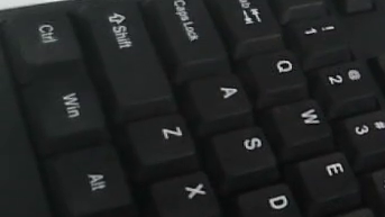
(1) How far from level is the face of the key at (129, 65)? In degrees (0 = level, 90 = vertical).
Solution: 0°.
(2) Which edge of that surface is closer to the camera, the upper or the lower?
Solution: Lower.
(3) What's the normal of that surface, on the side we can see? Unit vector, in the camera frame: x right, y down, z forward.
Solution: [-0.03, -0.61, -0.79]
